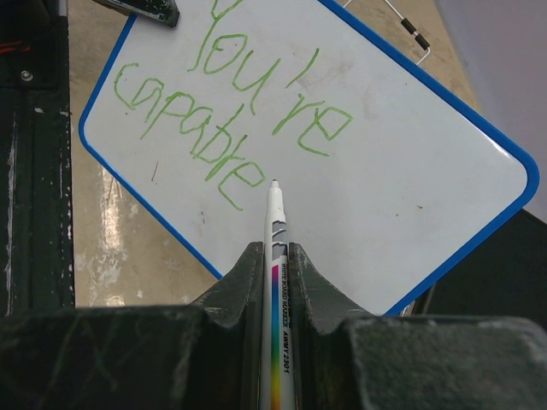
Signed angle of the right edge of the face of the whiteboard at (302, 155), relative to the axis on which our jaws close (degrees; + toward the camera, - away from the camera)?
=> 18
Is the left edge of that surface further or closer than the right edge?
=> Further
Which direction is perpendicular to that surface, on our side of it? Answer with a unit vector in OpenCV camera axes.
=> [-0.33, 0.12, -0.94]
